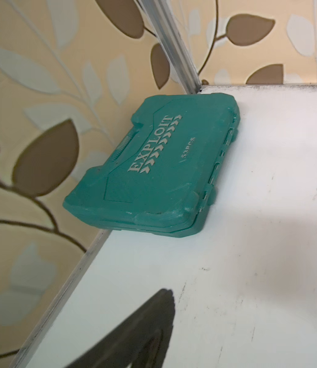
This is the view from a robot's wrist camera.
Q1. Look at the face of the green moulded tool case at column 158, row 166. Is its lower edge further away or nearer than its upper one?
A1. nearer

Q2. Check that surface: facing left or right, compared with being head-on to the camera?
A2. left

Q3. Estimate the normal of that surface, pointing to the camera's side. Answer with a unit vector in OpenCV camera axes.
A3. (-0.50, -0.59, -0.64)

